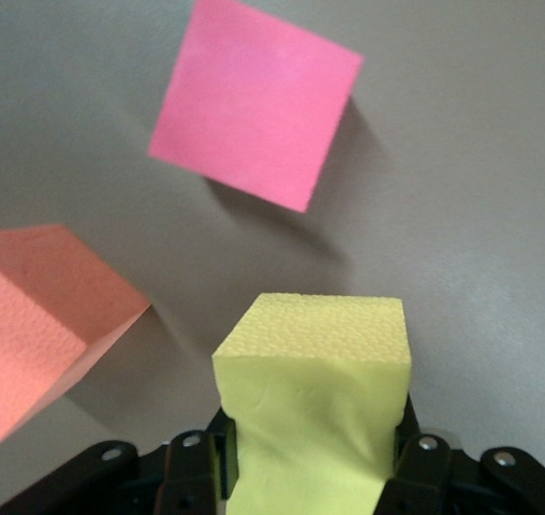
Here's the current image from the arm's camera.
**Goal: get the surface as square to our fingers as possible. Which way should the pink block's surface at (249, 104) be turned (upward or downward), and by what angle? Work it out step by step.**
Normal (right, down, forward): x=-0.10, y=0.17, z=-0.98
Fingers: x=0.18, y=-0.08, z=0.98
Result: Turn it upward by 5°

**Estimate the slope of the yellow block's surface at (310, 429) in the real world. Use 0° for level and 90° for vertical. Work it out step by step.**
Normal (right, down, forward): x=-0.20, y=0.22, z=-0.95
Up: x=-0.11, y=0.17, z=-0.98
Result: 6°

